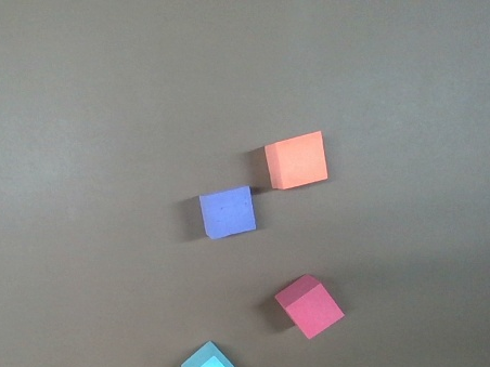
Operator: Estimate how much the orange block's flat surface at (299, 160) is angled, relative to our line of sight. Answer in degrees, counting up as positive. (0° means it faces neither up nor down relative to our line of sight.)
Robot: 3
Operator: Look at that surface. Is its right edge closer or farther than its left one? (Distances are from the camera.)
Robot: Farther.
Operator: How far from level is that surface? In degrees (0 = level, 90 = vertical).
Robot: 1°.
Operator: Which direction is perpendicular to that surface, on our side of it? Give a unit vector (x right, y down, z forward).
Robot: (0.21, -0.01, -0.98)
